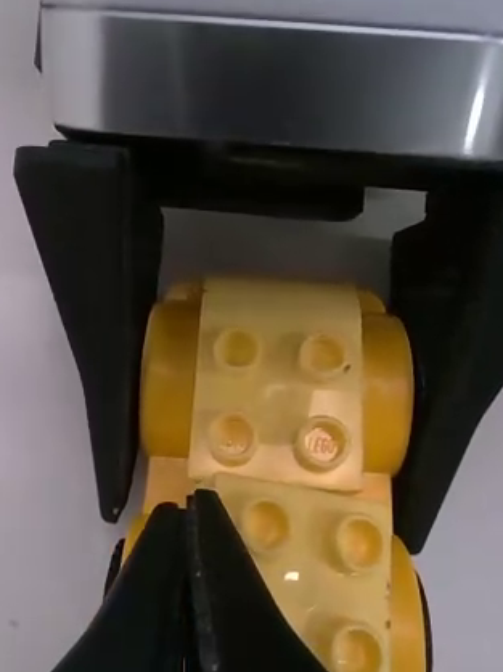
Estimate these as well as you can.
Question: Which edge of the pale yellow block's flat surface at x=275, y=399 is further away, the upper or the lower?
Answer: Upper

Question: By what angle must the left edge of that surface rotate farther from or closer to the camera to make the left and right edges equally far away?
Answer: Turn it farther from the camera by 8°

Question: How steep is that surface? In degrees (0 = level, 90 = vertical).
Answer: 8°

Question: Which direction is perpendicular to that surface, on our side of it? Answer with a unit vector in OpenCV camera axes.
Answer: [0.10, -0.25, -0.96]

